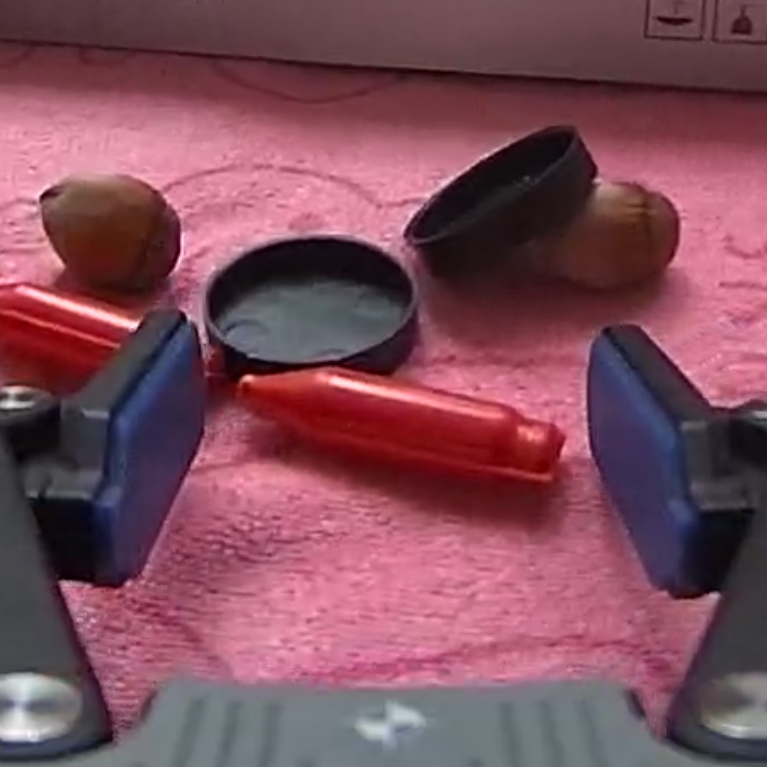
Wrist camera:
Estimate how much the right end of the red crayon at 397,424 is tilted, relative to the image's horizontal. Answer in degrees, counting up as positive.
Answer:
-12
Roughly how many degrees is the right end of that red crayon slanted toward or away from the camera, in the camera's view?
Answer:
toward the camera by 17 deg
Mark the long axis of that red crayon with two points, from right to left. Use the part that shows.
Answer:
562,456 and 233,388
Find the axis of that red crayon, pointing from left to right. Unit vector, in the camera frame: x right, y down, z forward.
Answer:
x=0.93, y=0.19, z=-0.30
